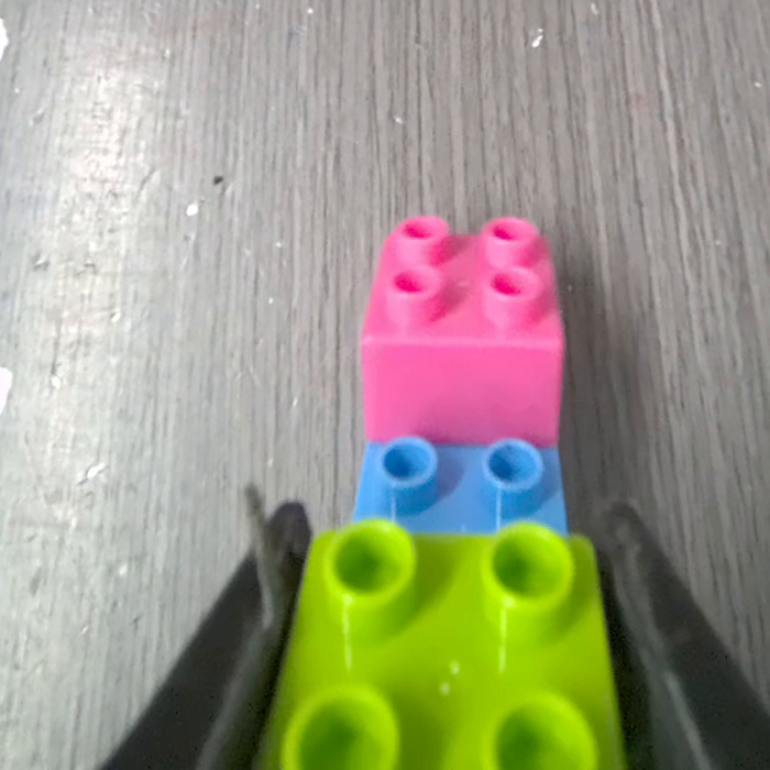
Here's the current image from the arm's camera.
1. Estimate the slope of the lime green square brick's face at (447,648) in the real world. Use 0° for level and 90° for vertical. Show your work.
Normal (right, down, forward): (-0.08, -0.68, -0.73)
Up: (-0.15, -0.03, -0.99)
Result: 41°
